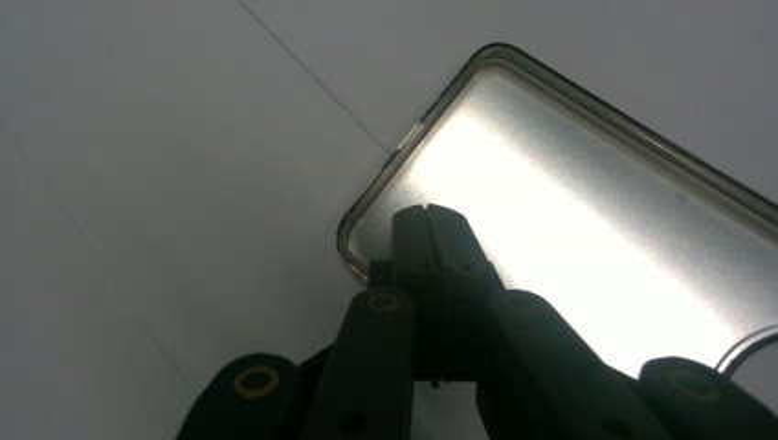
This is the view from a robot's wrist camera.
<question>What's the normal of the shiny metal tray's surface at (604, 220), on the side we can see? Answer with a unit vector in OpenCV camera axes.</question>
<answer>[-0.11, -0.15, -0.98]</answer>
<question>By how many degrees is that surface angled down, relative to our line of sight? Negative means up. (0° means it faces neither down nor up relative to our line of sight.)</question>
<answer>-9</answer>
